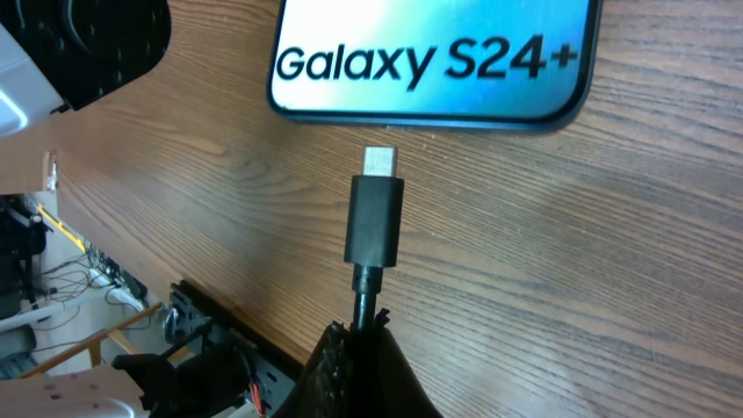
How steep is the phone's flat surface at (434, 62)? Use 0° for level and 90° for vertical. 15 degrees
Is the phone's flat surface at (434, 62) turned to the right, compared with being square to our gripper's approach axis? No
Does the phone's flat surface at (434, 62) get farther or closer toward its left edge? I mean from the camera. Farther
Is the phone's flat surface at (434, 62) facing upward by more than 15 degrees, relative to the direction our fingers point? Yes
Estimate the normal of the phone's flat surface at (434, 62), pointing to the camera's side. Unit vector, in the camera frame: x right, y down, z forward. x=-0.40, y=-0.06, z=-0.91
